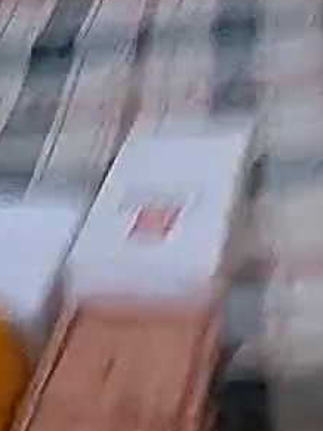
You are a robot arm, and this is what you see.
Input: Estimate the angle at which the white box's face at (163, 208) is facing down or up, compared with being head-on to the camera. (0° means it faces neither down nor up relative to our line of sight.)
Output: 56° up
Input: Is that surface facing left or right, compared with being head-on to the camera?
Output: left
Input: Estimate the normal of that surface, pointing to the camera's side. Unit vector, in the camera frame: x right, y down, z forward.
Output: [-0.12, -0.82, -0.56]
